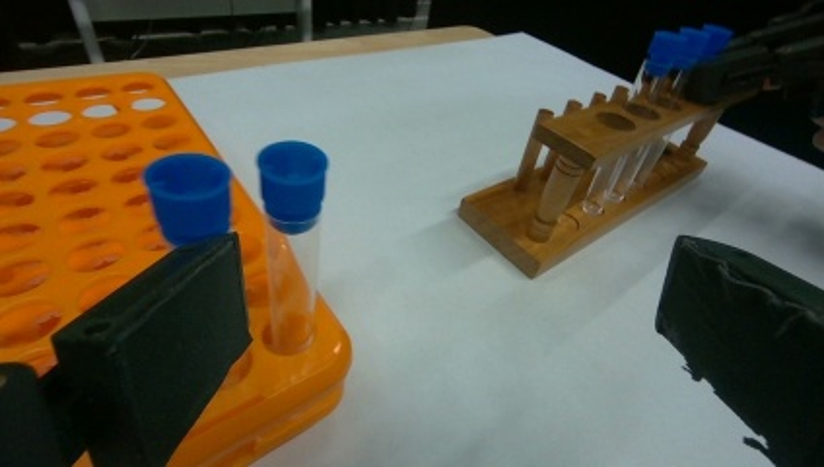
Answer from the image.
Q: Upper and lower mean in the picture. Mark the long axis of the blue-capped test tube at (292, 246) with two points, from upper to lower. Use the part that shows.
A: (293, 141) and (292, 353)
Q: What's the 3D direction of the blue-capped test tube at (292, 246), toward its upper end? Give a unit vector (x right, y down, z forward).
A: (0.19, -0.73, -0.66)
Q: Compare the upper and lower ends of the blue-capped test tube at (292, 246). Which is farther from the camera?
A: lower
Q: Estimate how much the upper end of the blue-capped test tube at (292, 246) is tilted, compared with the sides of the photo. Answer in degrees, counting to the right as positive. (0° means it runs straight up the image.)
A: 0
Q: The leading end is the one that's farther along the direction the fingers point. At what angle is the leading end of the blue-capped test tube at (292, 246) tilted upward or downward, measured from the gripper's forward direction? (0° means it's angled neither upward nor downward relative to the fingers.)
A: down by 66 degrees
